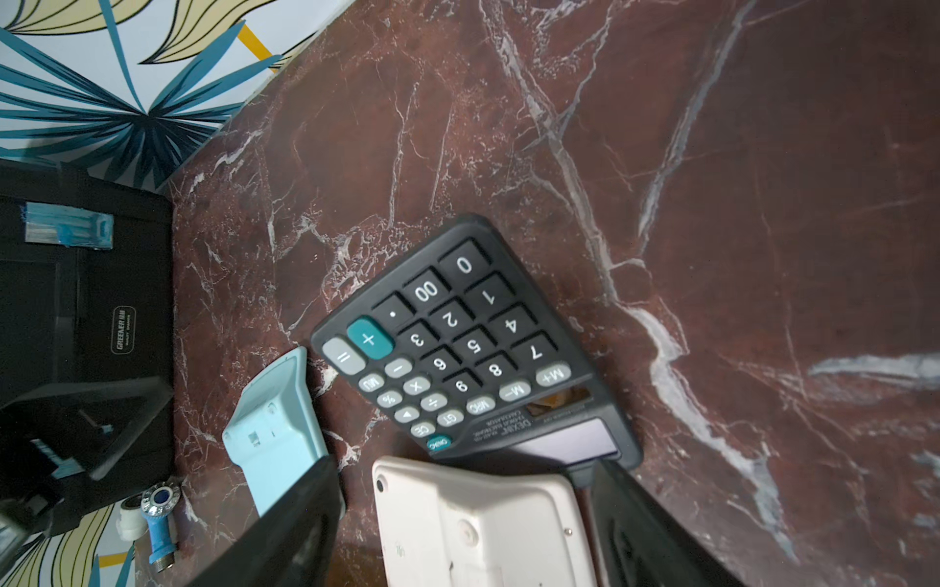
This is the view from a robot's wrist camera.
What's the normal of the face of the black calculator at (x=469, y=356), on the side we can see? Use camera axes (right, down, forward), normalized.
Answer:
(-0.15, 0.57, -0.81)
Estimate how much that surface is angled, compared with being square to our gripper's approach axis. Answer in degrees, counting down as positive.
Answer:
8
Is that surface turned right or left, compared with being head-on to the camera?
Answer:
left
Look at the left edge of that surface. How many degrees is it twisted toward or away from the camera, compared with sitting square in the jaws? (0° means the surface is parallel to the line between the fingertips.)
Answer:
9° away from the camera
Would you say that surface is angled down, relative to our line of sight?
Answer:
yep
